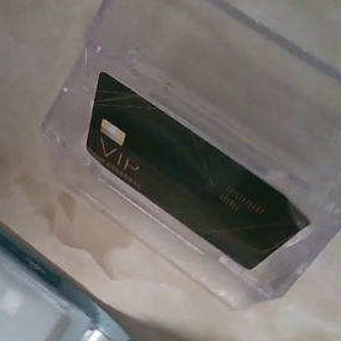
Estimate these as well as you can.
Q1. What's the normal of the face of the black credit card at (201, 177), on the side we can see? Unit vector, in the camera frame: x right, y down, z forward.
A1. (-0.49, 0.57, -0.66)

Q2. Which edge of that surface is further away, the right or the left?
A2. left

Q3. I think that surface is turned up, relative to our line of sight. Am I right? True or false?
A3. false

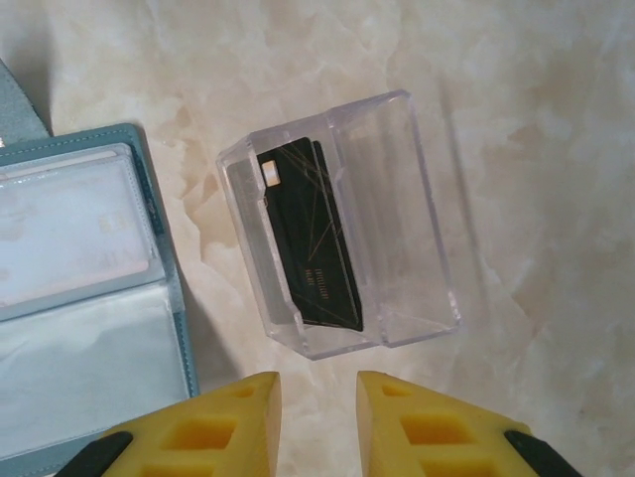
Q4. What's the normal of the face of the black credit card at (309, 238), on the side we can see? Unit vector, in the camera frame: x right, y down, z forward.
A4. (-0.60, 0.26, -0.76)

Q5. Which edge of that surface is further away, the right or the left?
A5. left

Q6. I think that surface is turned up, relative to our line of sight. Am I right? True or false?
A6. false

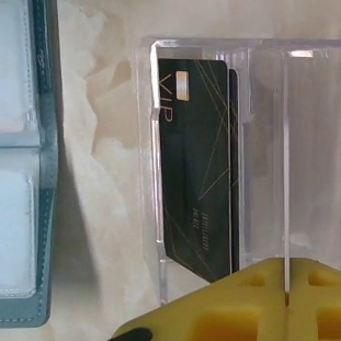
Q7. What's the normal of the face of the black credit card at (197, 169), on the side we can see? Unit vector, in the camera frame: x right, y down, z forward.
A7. (-0.85, 0.18, -0.50)

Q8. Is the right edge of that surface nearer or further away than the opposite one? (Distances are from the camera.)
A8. nearer

